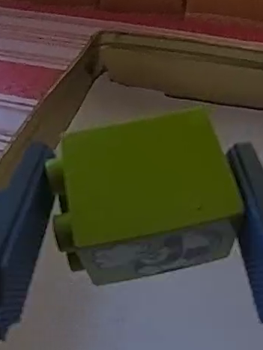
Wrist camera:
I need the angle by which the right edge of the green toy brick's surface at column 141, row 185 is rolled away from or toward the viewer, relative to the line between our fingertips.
3 deg toward.
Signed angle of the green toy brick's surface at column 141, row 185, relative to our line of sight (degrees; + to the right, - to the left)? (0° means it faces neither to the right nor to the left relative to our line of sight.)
-2
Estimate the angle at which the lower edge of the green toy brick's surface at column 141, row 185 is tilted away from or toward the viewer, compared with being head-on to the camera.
27 deg toward.
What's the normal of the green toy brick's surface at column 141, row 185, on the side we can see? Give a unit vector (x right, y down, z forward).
(-0.05, -0.47, -0.88)
